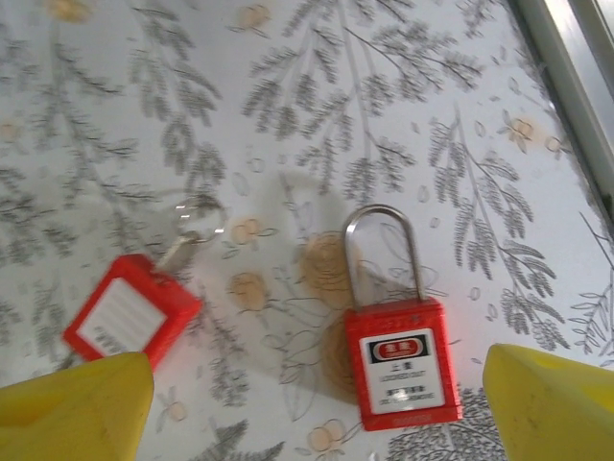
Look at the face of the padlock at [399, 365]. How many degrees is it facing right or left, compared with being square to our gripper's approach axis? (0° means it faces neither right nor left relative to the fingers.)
6° left

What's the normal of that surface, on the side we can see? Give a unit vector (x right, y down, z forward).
x=-0.11, y=-0.01, z=-0.99

